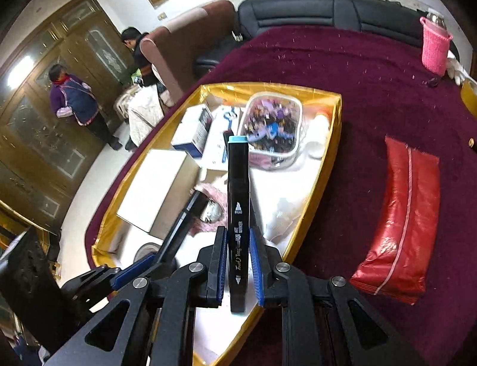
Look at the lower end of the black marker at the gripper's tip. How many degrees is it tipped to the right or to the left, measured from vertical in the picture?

0 degrees

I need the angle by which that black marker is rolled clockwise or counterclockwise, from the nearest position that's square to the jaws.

0 degrees

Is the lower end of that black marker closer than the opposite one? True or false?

False

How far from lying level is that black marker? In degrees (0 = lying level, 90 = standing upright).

34 degrees

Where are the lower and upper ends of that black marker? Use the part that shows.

(238, 312) and (238, 135)

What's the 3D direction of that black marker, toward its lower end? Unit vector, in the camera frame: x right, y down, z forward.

x=0.00, y=0.99, z=0.10

